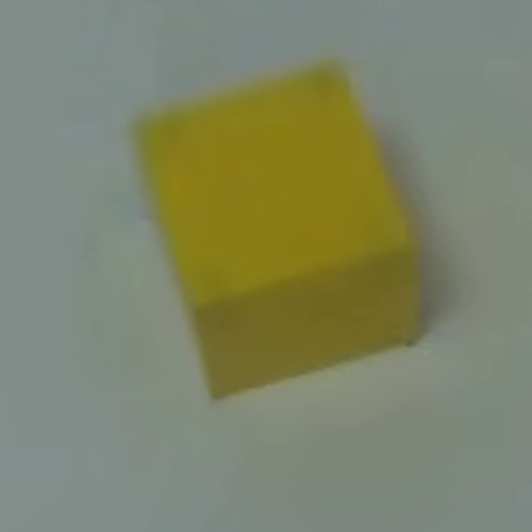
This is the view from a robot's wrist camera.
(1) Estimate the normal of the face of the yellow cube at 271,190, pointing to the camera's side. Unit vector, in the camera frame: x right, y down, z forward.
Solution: (-0.09, -0.52, -0.85)
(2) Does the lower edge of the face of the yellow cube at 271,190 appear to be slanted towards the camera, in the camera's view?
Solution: Yes.
